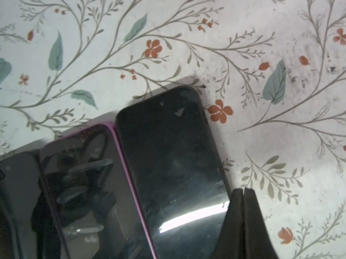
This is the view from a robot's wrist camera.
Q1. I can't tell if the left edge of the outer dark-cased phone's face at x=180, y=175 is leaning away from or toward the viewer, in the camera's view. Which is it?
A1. away

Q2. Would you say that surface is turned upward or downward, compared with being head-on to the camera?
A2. down

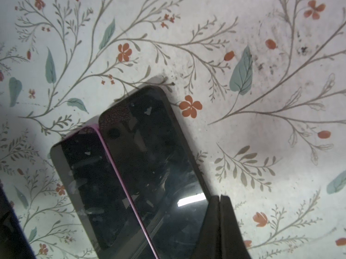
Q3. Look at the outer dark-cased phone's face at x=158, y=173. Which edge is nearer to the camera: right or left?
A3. right

